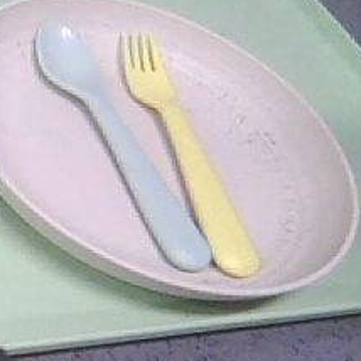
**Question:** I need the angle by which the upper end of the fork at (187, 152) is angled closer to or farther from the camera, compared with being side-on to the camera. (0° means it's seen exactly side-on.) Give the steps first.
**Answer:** Ends: upper (128, 32); lower (248, 275)
Axis, lower to upper (right, down, forward): x=-0.32, y=-0.73, z=0.60
Result: 40 degrees farther

